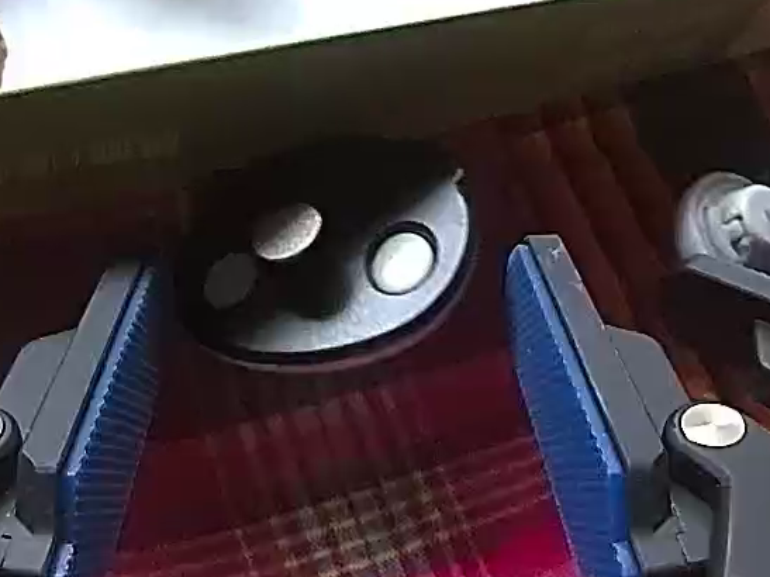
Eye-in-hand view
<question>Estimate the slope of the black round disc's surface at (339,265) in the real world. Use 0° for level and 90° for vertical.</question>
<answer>25°</answer>
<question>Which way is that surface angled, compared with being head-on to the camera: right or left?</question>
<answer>Left</answer>
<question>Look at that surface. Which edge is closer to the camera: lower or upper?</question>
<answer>Lower</answer>
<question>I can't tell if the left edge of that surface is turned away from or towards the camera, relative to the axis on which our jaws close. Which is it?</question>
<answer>Away</answer>
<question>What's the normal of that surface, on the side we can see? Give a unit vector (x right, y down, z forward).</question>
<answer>x=-0.20, y=-0.50, z=-0.84</answer>
